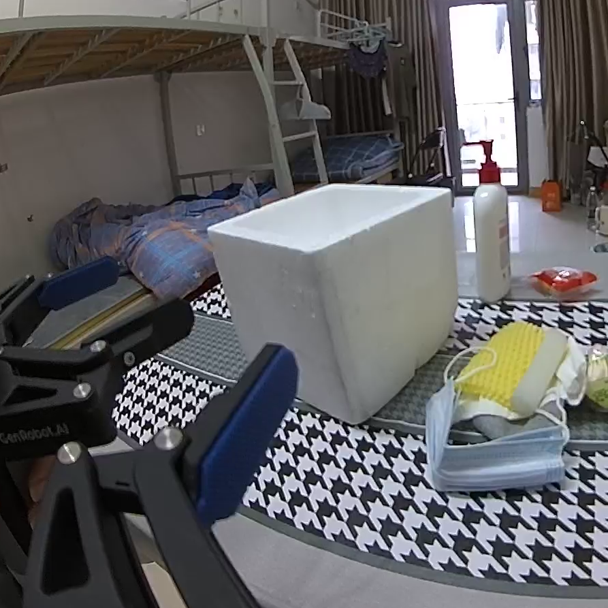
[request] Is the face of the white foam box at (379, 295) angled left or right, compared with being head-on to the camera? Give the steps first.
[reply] Normal (right, down, forward): [0.63, 0.21, -0.75]
Result: right
